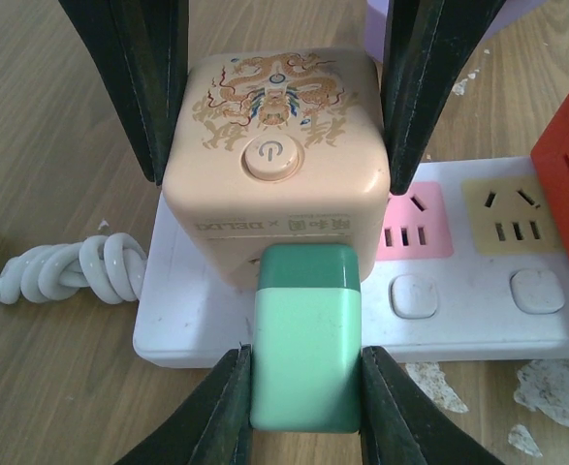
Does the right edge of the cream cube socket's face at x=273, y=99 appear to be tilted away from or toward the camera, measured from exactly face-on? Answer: toward the camera
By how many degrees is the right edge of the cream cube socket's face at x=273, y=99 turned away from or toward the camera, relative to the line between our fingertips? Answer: 3° toward the camera
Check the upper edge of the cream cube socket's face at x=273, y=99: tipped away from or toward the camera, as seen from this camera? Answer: away from the camera
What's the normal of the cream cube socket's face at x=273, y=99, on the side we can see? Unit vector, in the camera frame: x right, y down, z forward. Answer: x=-0.12, y=-0.46, z=-0.88
